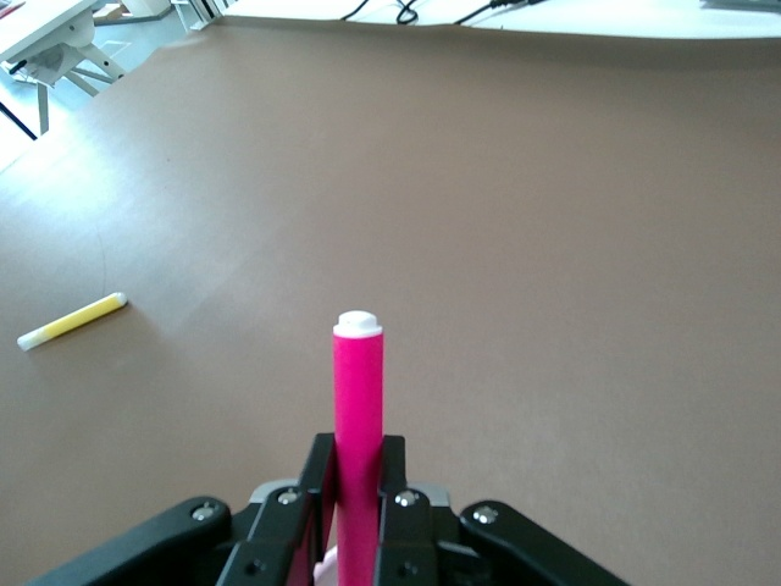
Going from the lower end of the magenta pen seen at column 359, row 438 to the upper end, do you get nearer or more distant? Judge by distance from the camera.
Nearer
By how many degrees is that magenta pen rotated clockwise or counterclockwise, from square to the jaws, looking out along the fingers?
2° CW
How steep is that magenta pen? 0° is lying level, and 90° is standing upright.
43°
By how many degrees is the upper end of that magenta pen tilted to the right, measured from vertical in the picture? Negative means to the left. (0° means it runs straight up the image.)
0
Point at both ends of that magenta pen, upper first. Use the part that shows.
column 360, row 311 and column 358, row 585
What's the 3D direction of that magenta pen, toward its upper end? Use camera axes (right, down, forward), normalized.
[0.01, -0.99, -0.14]
